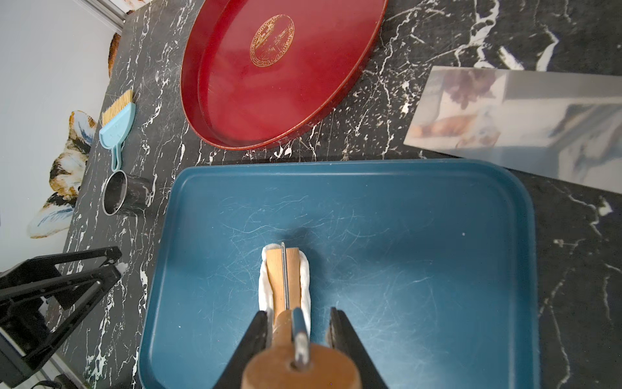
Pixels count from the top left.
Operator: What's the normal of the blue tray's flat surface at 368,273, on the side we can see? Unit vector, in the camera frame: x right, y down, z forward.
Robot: [-0.40, -0.20, -0.89]
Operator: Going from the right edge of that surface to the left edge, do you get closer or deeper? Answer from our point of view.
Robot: Deeper.
